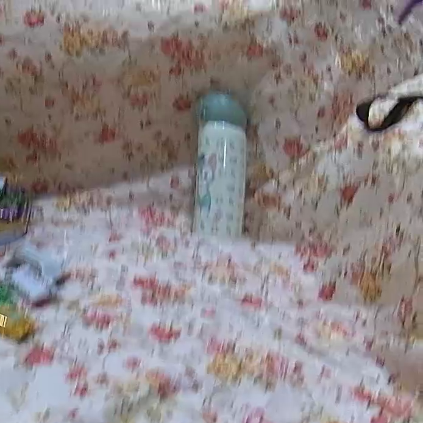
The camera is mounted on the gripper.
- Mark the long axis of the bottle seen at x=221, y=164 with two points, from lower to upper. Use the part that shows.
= x=217, y=237 and x=220, y=92
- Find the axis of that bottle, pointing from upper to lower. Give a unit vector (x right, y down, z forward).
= (-0.12, 0.99, -0.07)
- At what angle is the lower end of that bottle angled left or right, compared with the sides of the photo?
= left by 1 degree
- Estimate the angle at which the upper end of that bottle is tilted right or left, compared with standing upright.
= left by 1 degree
